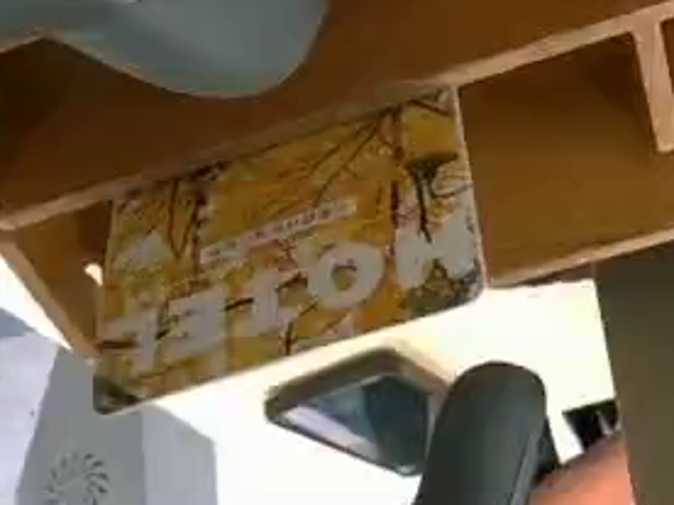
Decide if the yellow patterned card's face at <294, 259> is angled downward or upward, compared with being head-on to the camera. Up.
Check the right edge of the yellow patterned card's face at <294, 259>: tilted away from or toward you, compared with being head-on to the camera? Toward.
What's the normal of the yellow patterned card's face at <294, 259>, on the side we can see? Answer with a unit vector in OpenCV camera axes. x=-0.40, y=-0.61, z=-0.68
